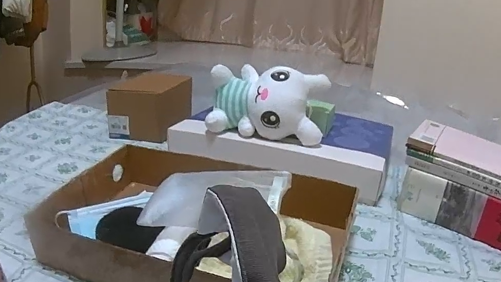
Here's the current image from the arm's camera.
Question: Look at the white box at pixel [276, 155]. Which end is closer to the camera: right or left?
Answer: Right.

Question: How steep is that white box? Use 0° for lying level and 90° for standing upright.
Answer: 1°.

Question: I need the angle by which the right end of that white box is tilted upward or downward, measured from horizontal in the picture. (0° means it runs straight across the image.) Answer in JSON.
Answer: {"direction": "down", "degrees": 10}

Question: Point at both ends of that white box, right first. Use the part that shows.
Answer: [385, 177] and [166, 138]

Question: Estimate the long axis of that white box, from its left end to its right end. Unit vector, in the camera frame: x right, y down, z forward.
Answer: [0.93, 0.15, -0.33]

